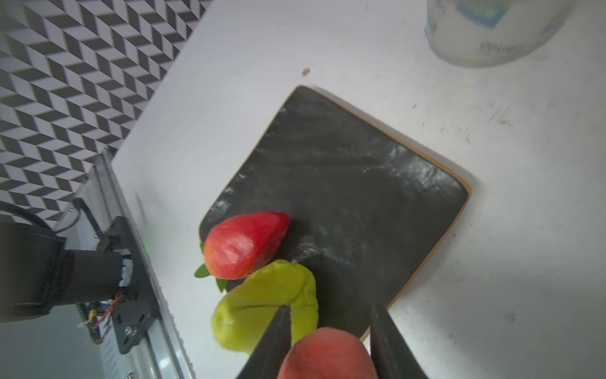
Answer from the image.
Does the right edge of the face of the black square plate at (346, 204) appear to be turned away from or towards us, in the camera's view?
towards
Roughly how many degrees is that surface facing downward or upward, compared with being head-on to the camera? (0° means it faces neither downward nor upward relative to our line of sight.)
13 degrees up
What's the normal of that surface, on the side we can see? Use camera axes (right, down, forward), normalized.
[-0.47, -0.27, -0.84]
